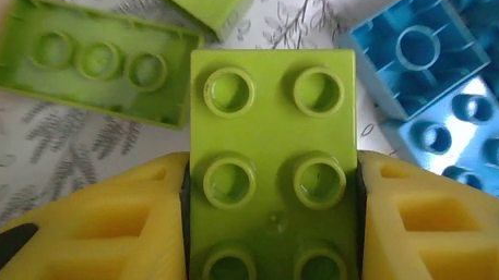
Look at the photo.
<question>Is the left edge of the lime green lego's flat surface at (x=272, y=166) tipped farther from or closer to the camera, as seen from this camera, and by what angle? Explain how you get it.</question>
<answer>Normal (right, down, forward): [0.00, 0.17, -0.99]
Result: 3 degrees closer</answer>
